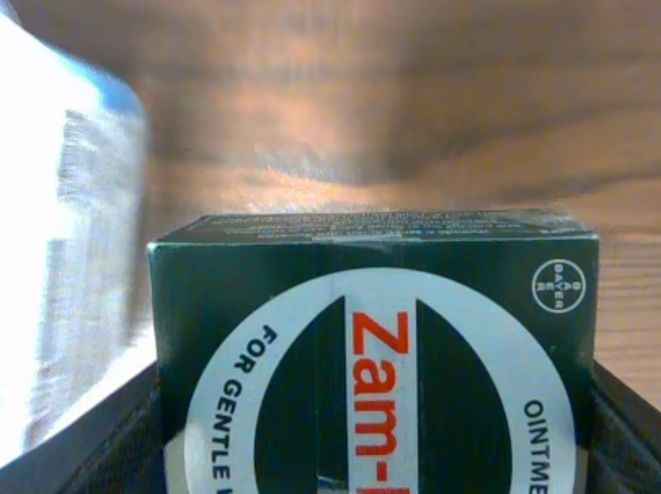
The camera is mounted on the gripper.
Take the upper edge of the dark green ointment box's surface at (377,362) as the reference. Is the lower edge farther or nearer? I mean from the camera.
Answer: farther
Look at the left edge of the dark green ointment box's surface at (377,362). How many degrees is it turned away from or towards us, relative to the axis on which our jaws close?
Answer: towards by 1 degree
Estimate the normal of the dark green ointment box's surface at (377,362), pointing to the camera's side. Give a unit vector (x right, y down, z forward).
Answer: (-0.08, 0.12, -0.99)
